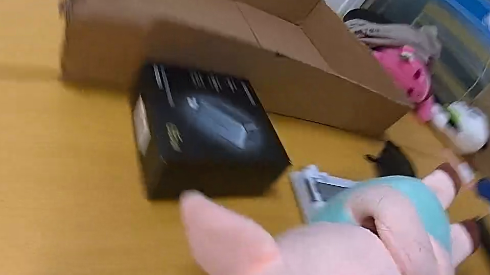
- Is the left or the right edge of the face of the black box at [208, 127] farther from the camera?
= right
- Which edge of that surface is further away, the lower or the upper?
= upper
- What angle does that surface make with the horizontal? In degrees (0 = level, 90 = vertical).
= 1°
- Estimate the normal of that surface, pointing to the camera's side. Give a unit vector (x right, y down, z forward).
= x=0.45, y=-0.67, z=-0.59
